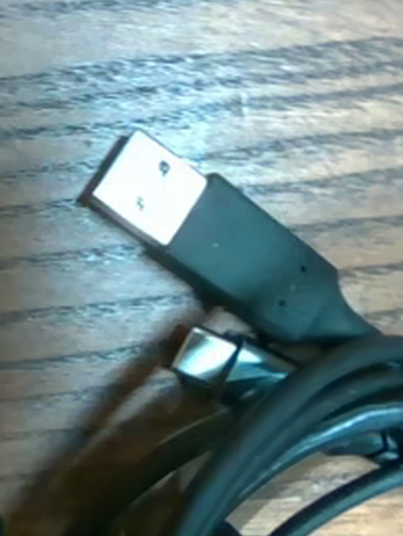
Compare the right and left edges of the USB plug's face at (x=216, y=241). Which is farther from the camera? the right edge
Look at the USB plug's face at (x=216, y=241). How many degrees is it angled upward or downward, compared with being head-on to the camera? upward by 5 degrees
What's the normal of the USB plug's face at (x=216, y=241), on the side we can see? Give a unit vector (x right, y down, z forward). (0.28, -0.04, -0.96)
